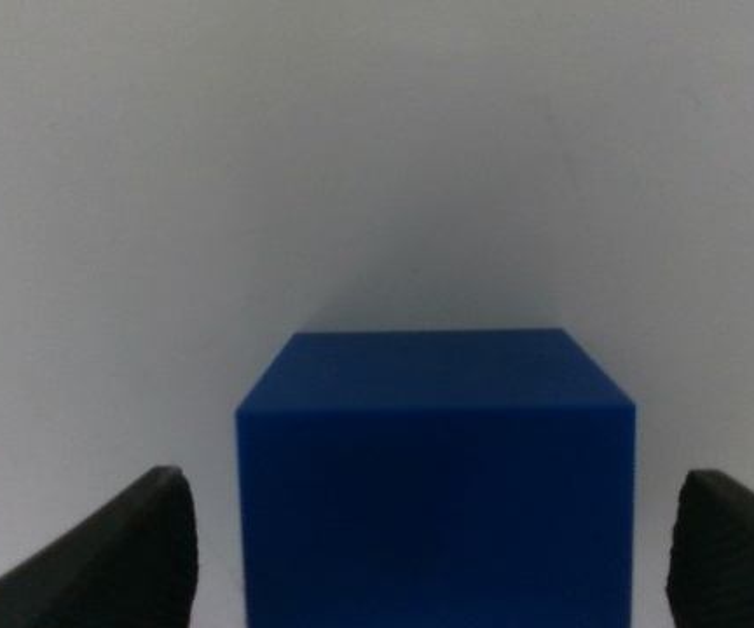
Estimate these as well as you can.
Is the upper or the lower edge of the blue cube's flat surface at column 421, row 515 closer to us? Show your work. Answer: Normal (right, down, forward): [-0.05, 0.14, -0.99]
Result: the upper edge
